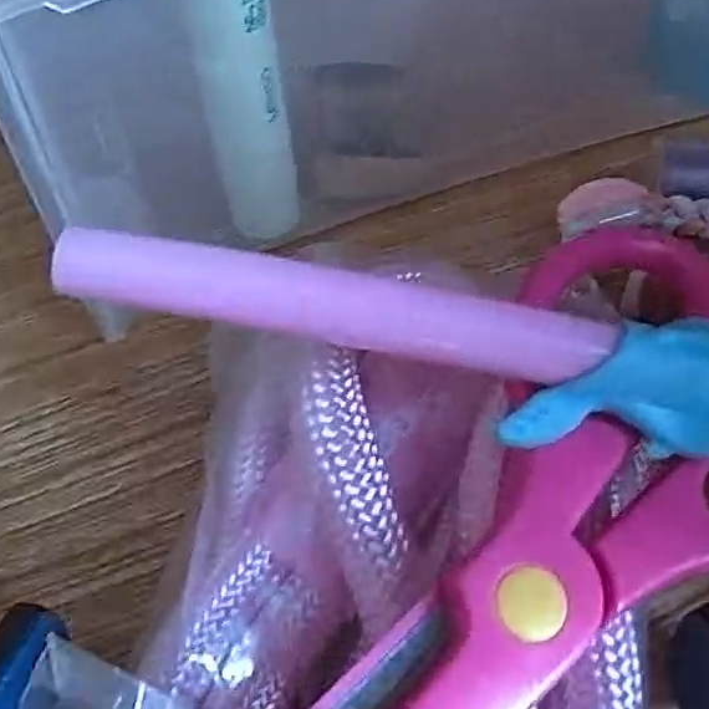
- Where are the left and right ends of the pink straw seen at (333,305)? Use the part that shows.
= (54,250) and (612,368)
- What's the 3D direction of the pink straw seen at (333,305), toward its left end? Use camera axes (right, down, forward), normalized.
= [-0.98, -0.21, -0.07]
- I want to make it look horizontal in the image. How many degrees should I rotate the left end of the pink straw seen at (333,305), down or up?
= turn it down by 12°
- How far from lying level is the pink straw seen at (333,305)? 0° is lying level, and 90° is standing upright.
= 14°
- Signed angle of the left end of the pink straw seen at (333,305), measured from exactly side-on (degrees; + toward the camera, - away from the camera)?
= 2
